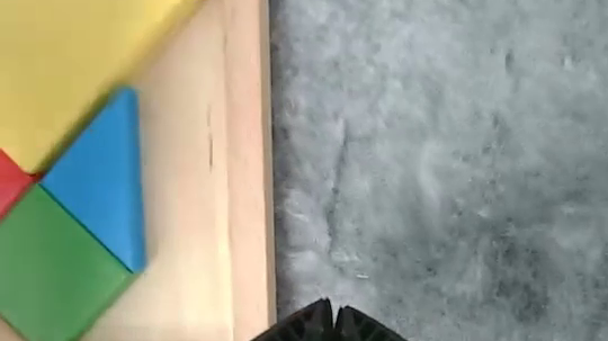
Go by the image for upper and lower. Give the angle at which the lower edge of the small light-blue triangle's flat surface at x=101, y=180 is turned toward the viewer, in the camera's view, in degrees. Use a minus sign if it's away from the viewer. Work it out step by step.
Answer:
Normal (right, down, forward): [-0.16, 0.02, -0.99]
Result: -3
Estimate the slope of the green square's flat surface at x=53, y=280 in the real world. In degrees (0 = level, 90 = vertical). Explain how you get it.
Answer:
Normal (right, down, forward): [-0.16, 0.03, -0.99]
Up: [-0.16, 0.04, -0.99]
Result: 0 degrees
